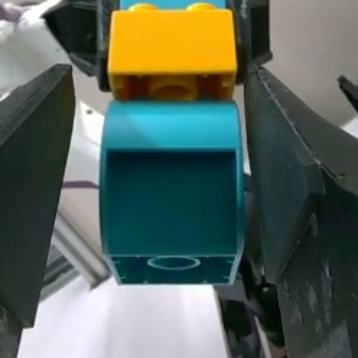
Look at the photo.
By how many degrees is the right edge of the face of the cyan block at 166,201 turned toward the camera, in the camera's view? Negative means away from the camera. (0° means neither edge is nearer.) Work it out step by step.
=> Normal (right, down, forward): [0.00, 0.20, -0.98]
Result: 1
